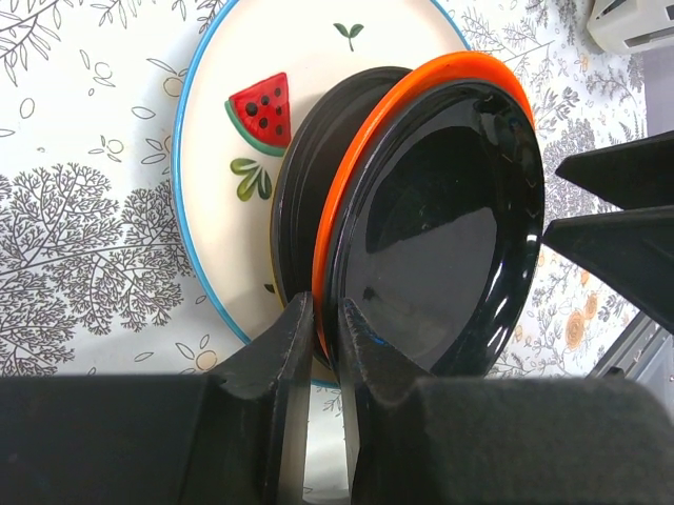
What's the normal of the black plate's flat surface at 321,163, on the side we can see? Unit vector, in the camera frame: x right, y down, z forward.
(0.66, 0.17, -0.73)
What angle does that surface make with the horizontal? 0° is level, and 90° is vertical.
8°
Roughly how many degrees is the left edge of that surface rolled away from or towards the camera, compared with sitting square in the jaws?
40° towards the camera
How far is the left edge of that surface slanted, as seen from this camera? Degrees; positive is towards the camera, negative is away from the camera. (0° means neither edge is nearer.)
39
